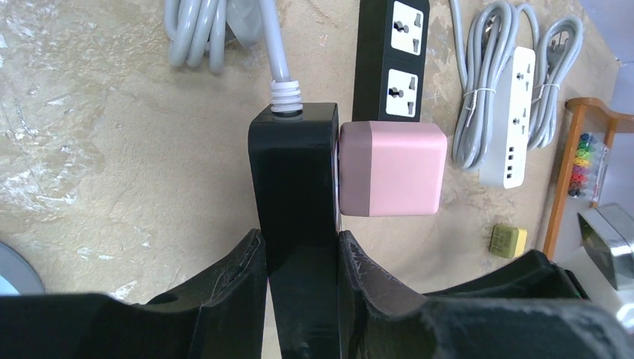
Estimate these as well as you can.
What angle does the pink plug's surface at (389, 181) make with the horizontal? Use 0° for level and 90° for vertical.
38 degrees.

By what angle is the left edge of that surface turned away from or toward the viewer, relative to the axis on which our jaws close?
3 degrees away.

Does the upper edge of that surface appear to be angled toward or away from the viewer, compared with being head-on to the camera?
Toward.

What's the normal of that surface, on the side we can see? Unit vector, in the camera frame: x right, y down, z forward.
x=-0.06, y=0.32, z=-0.95

